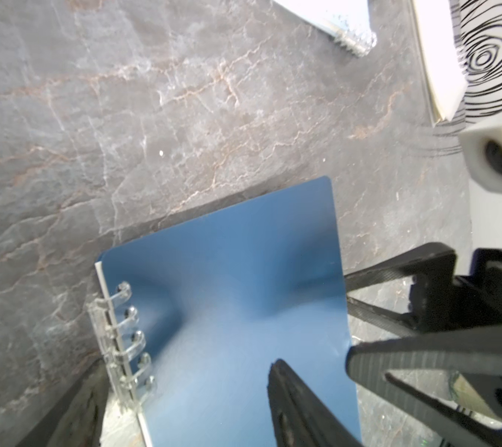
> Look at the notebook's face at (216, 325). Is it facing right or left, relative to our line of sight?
right
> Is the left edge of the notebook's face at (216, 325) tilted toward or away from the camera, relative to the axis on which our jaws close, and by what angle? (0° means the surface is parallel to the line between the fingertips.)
31 degrees toward
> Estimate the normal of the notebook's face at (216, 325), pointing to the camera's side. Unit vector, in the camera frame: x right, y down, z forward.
x=0.70, y=-0.02, z=-0.71
